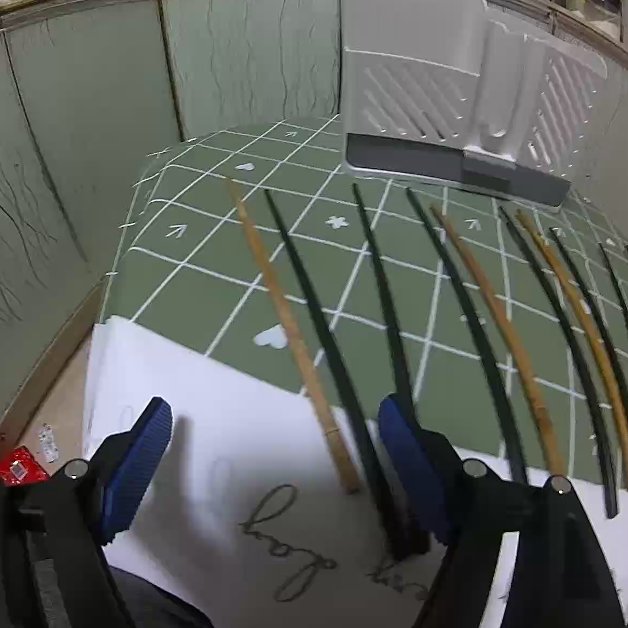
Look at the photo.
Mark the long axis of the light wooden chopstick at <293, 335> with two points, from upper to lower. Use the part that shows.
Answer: <228, 178> and <355, 492>
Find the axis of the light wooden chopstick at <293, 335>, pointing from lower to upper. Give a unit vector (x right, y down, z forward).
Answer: (-0.35, -0.74, 0.57)
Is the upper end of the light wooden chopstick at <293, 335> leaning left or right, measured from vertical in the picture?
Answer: Left
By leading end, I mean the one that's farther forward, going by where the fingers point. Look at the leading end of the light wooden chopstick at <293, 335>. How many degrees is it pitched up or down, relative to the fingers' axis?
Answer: Up by 36°
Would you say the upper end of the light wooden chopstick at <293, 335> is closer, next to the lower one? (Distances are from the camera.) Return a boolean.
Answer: False
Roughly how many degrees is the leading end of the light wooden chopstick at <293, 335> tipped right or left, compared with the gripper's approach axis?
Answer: Left by 20°
